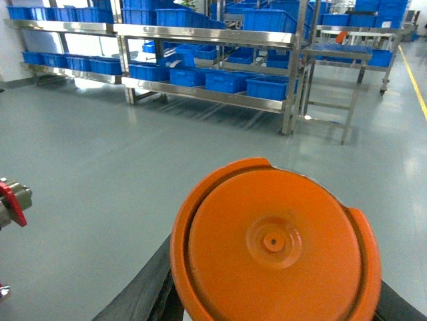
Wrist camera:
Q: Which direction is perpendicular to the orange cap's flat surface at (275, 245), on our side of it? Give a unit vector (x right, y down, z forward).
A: x=-0.01, y=-0.21, z=-0.98
